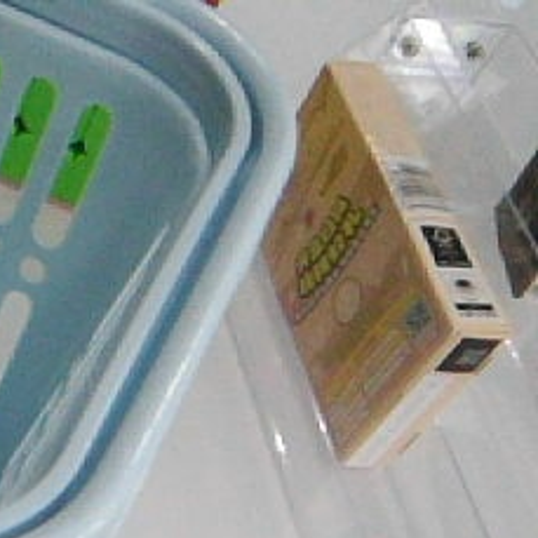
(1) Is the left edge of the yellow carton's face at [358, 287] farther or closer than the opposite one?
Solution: farther
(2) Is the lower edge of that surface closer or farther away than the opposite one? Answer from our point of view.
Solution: closer
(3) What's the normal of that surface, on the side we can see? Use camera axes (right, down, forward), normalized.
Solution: x=-0.87, y=-0.08, z=-0.49
